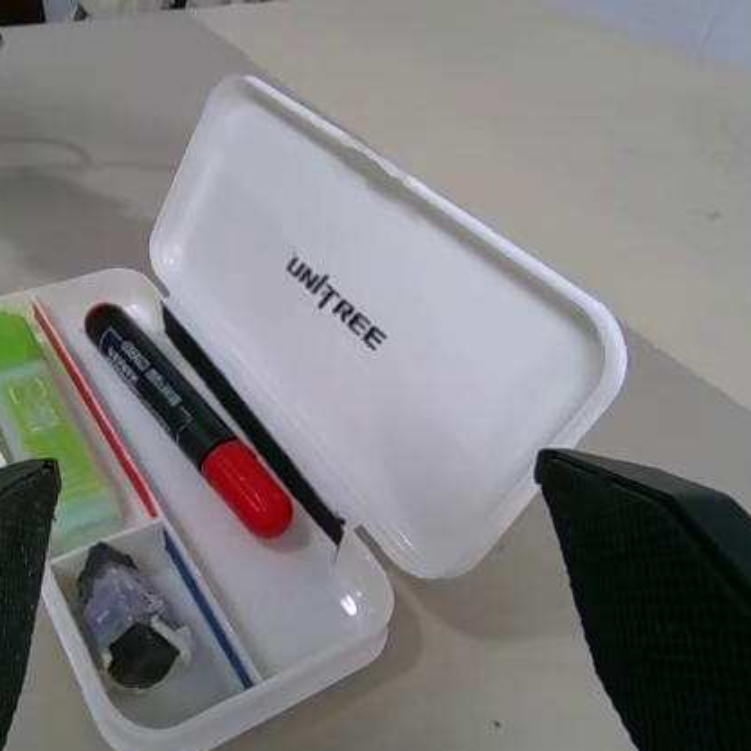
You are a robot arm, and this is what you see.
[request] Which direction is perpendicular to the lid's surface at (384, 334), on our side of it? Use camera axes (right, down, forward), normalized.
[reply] (-0.63, -0.11, -0.77)
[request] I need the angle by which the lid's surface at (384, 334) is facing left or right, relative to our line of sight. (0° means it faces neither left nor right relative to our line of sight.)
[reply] left by 39 degrees
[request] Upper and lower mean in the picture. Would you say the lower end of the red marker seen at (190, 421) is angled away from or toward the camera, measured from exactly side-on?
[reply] toward the camera
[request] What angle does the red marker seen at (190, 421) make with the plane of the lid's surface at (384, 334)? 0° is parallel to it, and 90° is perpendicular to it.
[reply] 6 degrees
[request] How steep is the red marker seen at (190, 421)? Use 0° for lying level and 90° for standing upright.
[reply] 1 degree
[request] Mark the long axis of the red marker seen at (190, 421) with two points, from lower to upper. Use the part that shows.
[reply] (284, 531) and (93, 309)
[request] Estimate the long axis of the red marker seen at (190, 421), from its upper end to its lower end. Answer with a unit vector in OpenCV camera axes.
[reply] (0.66, 0.57, -0.50)
